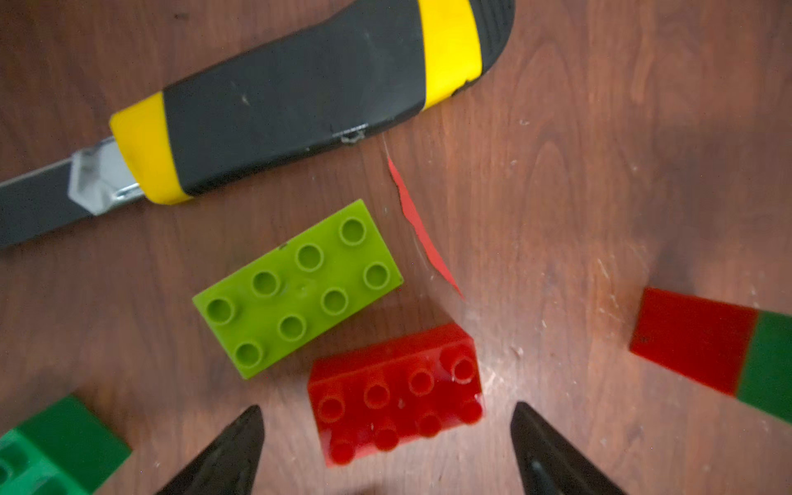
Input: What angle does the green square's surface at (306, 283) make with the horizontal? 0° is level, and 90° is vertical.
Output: 1 deg
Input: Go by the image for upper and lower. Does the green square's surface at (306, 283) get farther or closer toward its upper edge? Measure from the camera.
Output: Closer
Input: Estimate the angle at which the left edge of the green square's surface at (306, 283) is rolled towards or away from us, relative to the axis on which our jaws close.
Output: Towards by 9 deg
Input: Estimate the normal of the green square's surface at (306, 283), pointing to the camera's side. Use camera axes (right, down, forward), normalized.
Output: [0.17, 0.07, -0.98]
